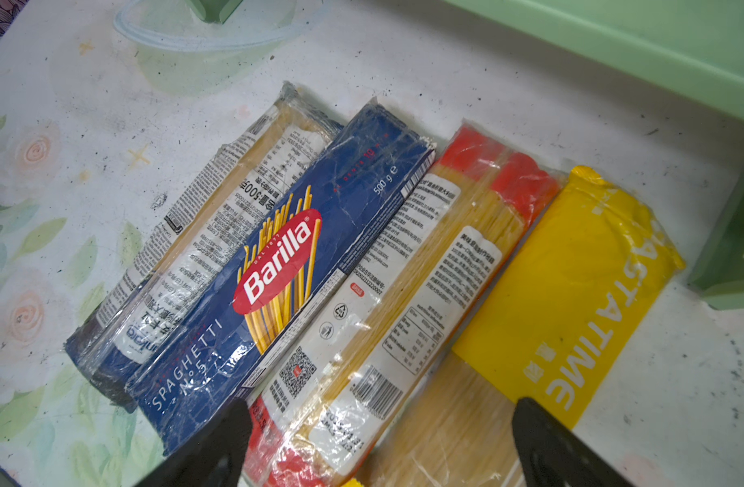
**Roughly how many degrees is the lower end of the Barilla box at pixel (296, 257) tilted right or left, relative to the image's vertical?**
Left by 39 degrees.

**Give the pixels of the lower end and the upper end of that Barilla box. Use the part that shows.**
(148, 443) and (410, 116)

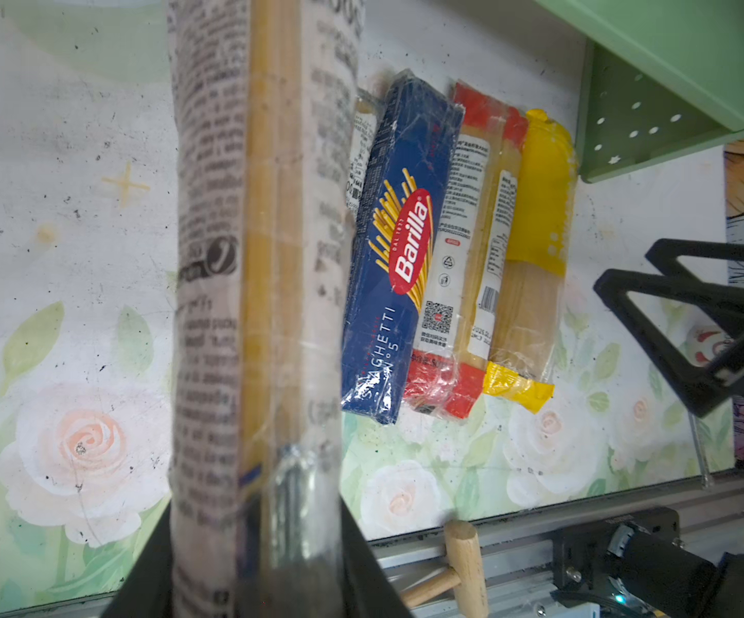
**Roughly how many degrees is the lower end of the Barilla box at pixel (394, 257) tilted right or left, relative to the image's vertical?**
Left by 10 degrees.

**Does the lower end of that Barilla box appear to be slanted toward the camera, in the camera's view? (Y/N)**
Y

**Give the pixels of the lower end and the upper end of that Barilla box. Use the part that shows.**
(364, 418) and (427, 70)

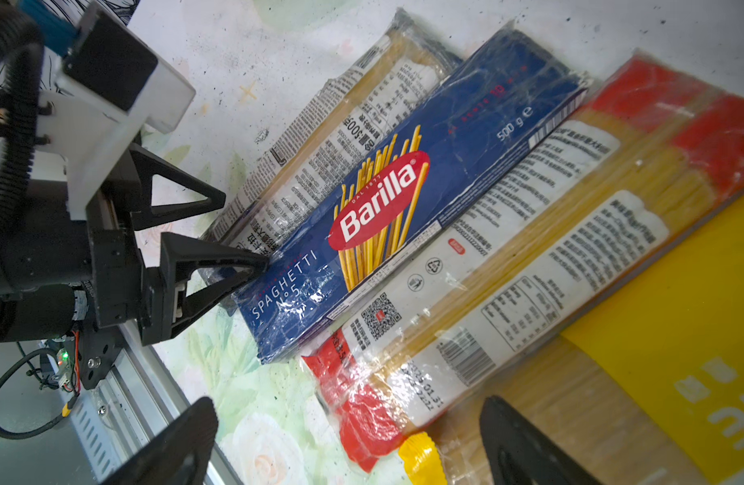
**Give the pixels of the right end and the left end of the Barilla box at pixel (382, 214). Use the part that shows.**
(559, 44) and (246, 344)

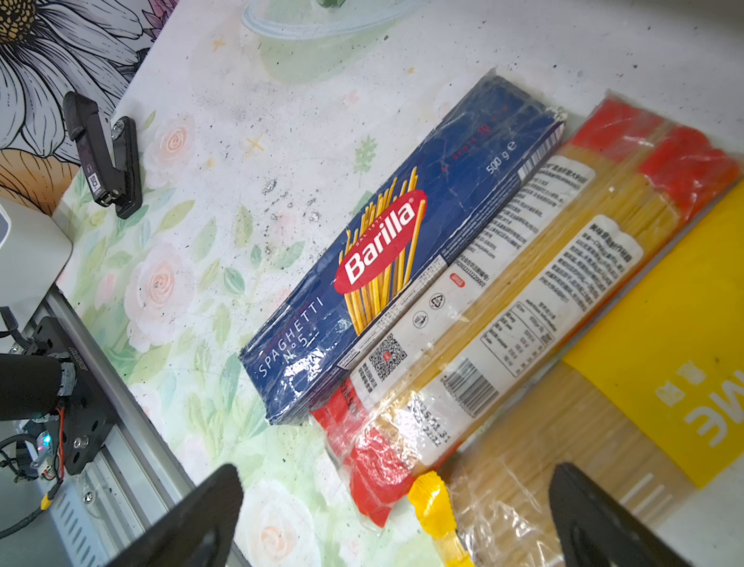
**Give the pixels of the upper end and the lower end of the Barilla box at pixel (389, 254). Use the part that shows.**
(540, 86) and (253, 407)

